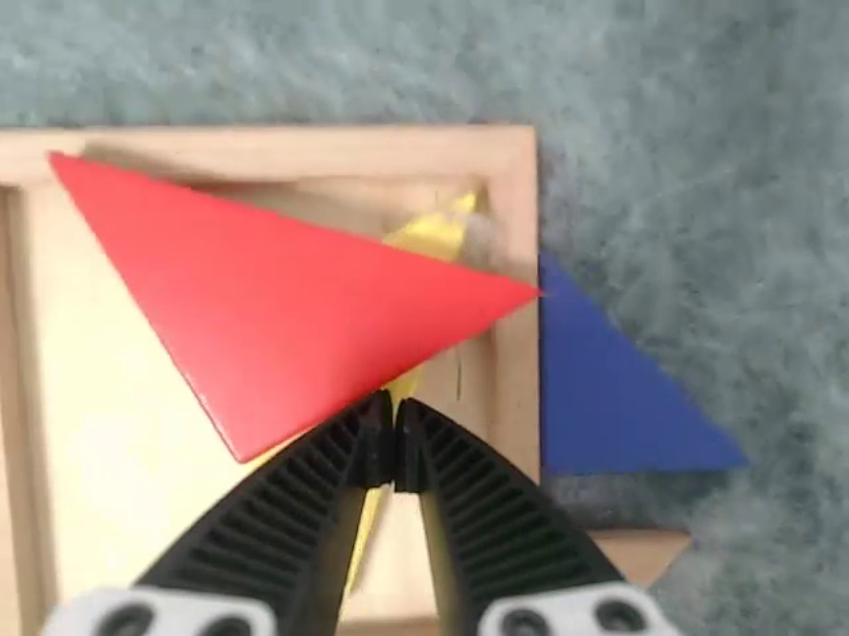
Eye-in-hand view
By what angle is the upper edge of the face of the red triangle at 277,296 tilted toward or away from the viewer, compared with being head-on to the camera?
0°
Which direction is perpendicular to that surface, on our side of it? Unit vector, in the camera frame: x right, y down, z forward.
[0.05, 0.03, -1.00]
